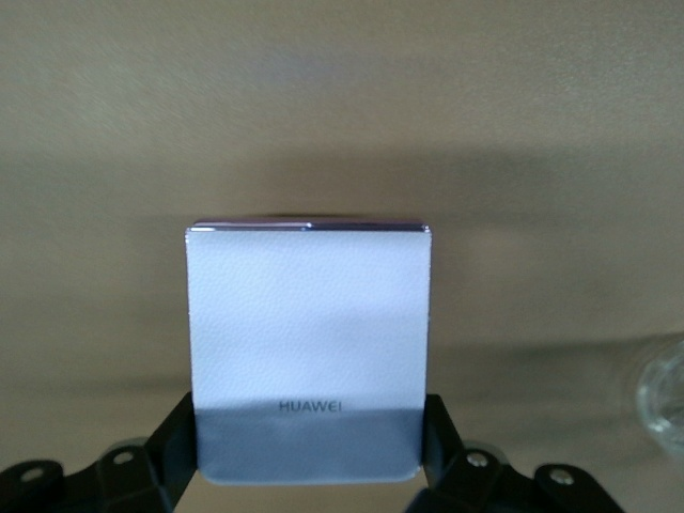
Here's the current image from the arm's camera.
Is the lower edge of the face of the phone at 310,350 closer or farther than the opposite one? farther
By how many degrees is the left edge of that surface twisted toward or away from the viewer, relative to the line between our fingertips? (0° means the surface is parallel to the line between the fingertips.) 2° toward the viewer
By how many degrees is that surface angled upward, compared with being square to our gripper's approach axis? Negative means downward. -1
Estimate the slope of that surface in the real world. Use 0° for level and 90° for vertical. 9°
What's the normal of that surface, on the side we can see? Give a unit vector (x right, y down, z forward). [0.04, 0.13, -0.99]
